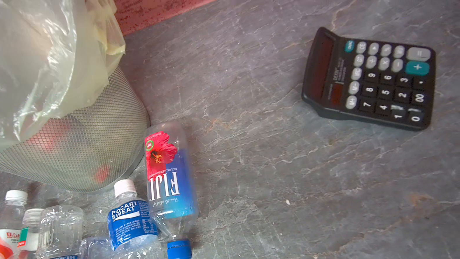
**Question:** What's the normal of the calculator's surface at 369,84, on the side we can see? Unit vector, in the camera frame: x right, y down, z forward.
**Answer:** x=0.05, y=-0.48, z=-0.87

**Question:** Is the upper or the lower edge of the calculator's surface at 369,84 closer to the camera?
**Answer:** Lower.

